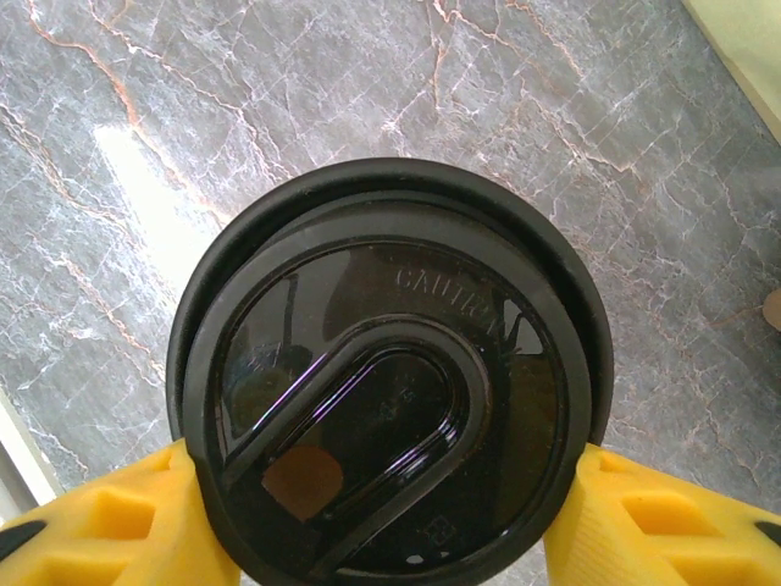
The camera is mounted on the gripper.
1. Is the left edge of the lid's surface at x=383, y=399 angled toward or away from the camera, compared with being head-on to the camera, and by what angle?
2 degrees away
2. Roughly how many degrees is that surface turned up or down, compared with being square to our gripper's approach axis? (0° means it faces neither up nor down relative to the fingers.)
19 degrees up
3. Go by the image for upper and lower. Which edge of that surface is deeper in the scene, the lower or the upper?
lower
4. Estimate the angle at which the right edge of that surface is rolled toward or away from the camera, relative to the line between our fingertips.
0 degrees
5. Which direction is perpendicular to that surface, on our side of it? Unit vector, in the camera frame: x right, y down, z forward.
(-0.02, 0.13, -0.99)
